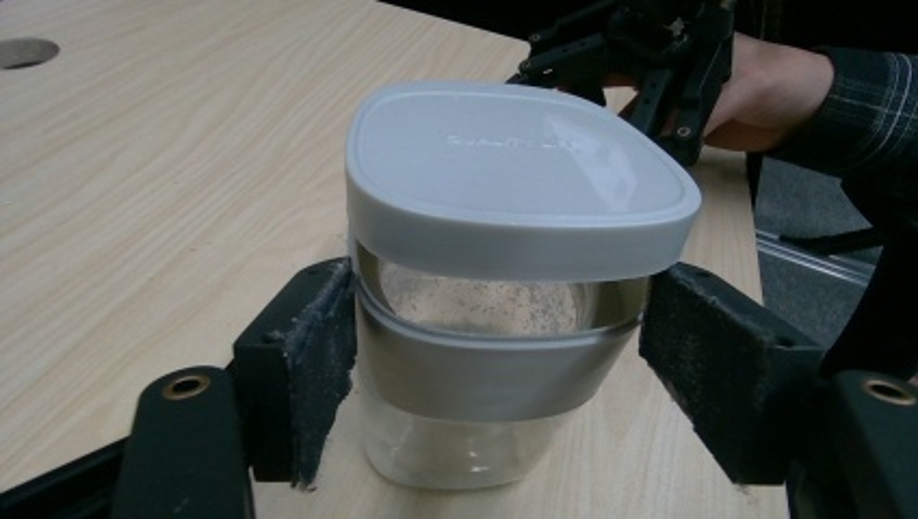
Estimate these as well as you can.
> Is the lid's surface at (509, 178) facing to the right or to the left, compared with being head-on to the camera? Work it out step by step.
Normal (right, down, forward): x=0.10, y=-0.75, z=-0.66
Result: Right
